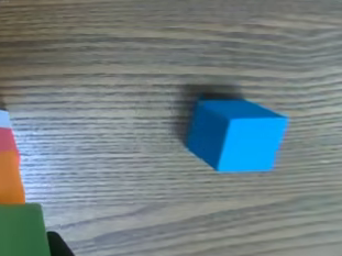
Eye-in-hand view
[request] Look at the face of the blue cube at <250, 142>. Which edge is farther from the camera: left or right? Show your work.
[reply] Normal (right, down, forward): (0.43, 0.35, -0.83)
Result: right
